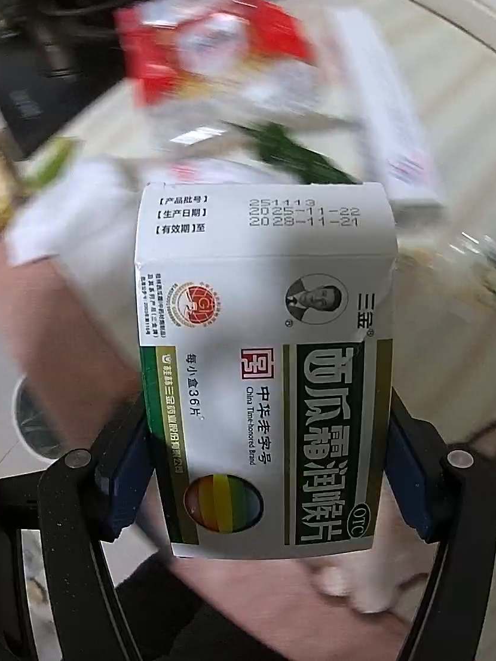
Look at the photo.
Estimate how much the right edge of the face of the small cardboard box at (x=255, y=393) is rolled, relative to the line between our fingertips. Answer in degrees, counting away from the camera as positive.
1
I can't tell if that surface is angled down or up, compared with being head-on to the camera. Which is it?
Down
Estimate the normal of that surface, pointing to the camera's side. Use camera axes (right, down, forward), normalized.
x=-0.04, y=0.15, z=-0.99
